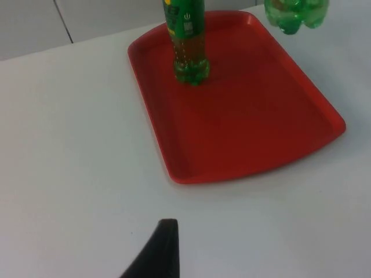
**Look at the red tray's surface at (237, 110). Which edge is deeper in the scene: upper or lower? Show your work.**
Normal (right, down, forward): x=-0.10, y=-0.65, z=-0.76
Result: Upper.

